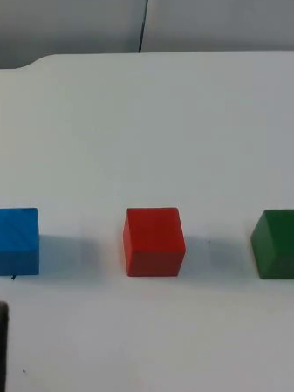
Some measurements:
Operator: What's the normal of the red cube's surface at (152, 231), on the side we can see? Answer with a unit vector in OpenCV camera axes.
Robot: x=0.11, y=-0.60, z=-0.79
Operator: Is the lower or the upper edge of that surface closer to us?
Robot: The lower edge.
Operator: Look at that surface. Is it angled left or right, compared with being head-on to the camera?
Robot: Right.
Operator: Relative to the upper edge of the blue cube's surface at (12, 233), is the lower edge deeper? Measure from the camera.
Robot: Nope.
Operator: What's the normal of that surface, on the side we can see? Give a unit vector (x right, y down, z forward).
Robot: x=0.11, y=-0.60, z=-0.79
